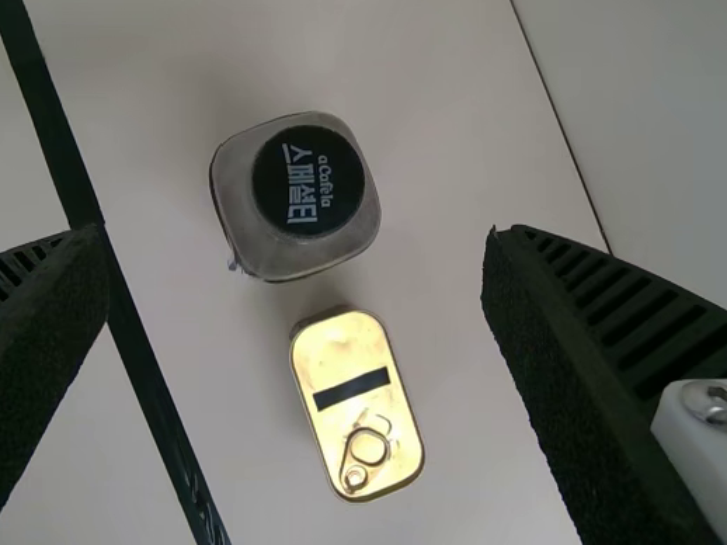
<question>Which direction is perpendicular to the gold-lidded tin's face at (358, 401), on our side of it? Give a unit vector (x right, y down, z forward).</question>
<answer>(0.18, 0.05, -0.98)</answer>
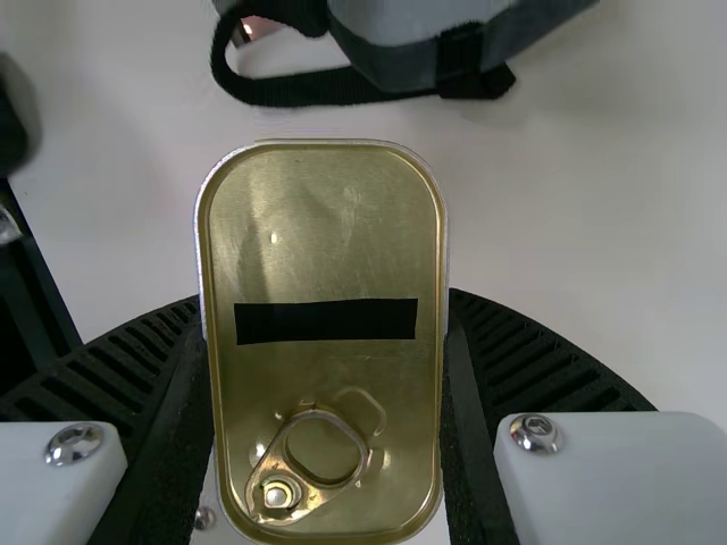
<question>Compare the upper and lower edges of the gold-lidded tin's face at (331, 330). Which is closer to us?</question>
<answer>upper</answer>
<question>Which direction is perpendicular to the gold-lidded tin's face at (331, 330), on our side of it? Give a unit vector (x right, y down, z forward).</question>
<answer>(0.03, 0.10, -0.99)</answer>
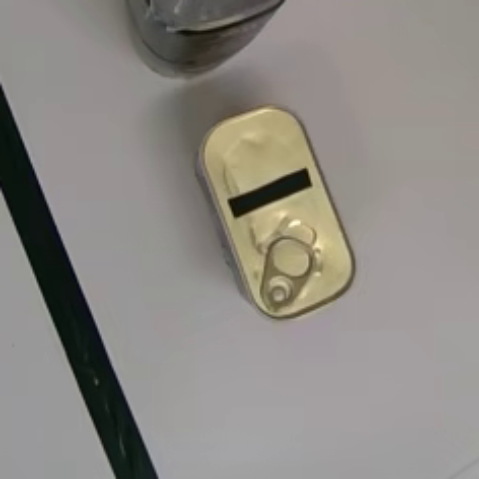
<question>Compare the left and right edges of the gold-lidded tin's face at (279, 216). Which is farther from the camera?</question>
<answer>right</answer>
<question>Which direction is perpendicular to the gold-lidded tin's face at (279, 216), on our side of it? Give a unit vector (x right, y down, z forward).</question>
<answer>(0.15, -0.02, -0.99)</answer>
